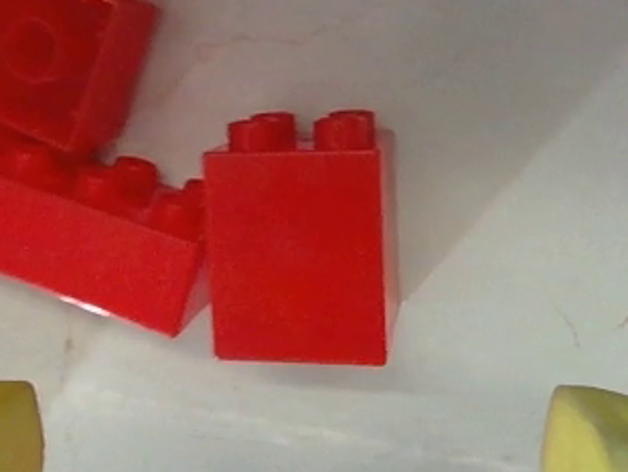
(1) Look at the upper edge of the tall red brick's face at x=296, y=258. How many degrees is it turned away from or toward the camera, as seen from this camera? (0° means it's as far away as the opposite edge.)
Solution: Toward by 15°
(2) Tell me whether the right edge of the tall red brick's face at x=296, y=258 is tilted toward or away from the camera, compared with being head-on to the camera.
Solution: Toward
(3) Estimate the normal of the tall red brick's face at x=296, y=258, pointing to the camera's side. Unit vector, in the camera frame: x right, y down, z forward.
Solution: [-0.16, 0.23, -0.96]
